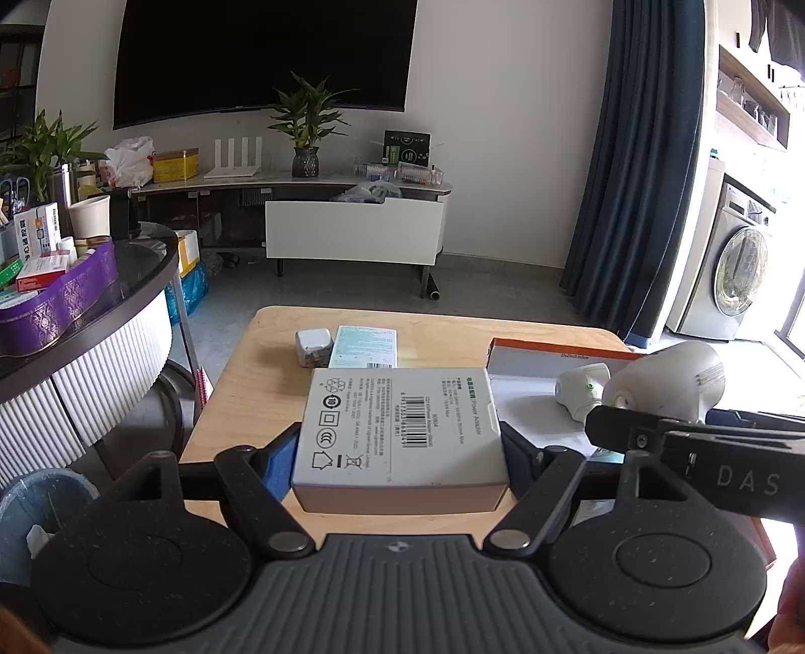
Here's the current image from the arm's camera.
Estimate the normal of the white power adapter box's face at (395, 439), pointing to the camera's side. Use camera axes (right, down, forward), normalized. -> x=0.01, y=-0.81, z=-0.59
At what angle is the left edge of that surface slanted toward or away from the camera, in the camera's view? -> 0°
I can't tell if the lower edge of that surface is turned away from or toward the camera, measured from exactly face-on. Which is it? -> toward the camera
